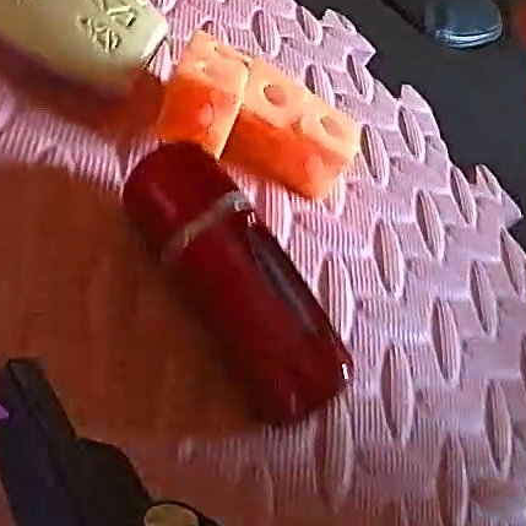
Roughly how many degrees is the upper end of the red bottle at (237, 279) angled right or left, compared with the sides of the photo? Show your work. Ends: upper (149, 153); lower (318, 409)
Result: Left by 33°.
